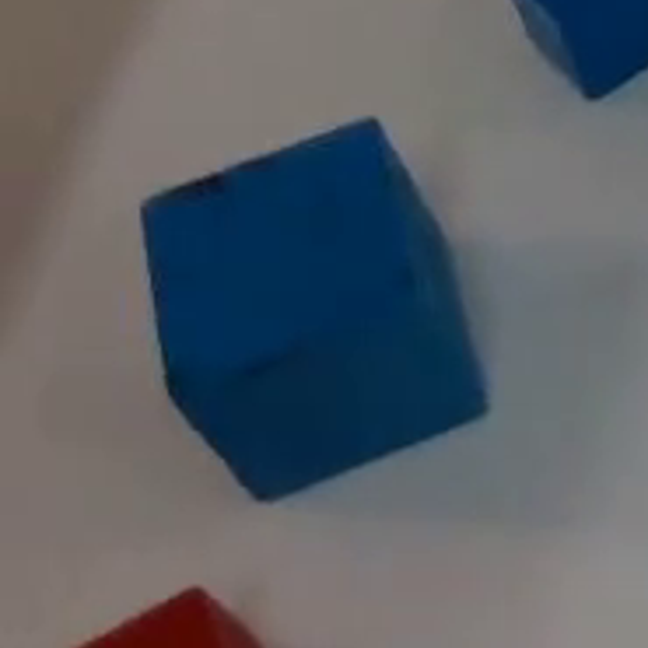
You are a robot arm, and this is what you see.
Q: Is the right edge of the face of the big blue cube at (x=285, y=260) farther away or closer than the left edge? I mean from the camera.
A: Closer.
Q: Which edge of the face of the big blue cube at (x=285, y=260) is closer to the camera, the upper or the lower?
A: Lower.
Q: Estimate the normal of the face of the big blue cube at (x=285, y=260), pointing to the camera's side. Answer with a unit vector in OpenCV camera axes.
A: x=-0.33, y=-0.52, z=-0.79
